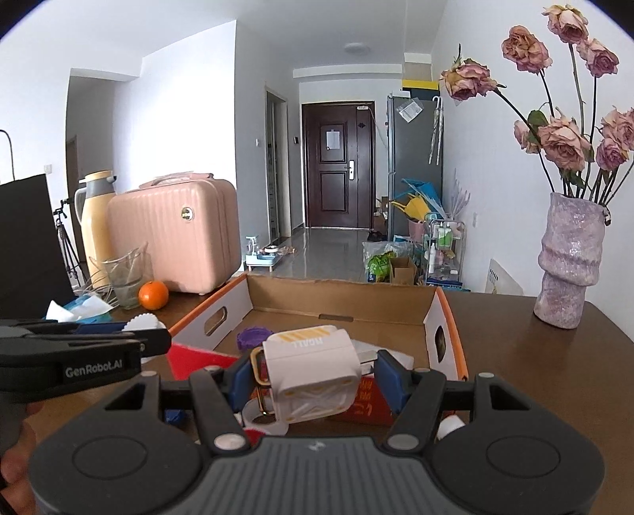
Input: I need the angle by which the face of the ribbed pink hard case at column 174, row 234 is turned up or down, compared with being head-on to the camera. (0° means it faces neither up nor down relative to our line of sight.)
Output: Down by 17 degrees
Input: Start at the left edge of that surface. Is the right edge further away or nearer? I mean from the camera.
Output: Nearer
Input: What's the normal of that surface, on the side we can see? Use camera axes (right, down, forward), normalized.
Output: (-0.17, 0.31, -0.94)
